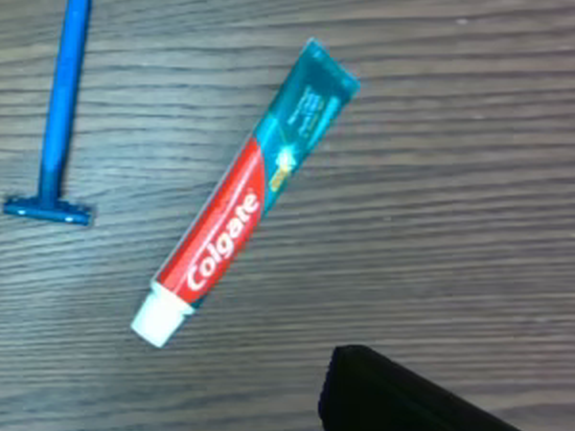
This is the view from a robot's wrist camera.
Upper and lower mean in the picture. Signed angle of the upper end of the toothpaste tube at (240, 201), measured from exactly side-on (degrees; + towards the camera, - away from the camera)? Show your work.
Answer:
Ends: upper (340, 53); lower (146, 339)
Axis, lower to upper (right, down, forward): [0.53, -0.83, 0.20]
Result: -11
